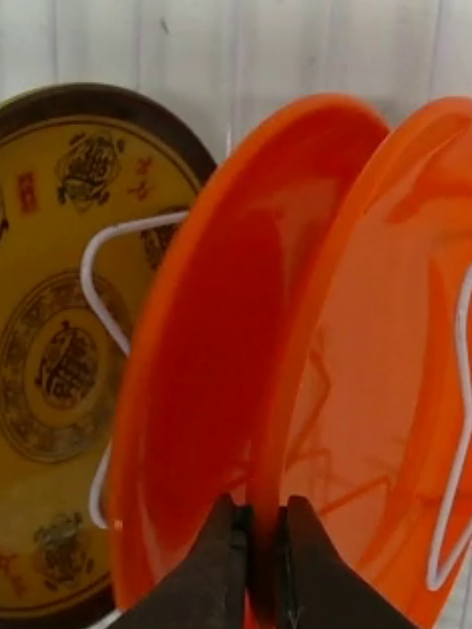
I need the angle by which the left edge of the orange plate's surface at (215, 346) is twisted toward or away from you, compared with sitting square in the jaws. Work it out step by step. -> Normal (right, down, forward): [0.77, 0.13, -0.62]
Line between the fingertips: [1.00, -0.01, -0.04]
Result: 52 degrees toward
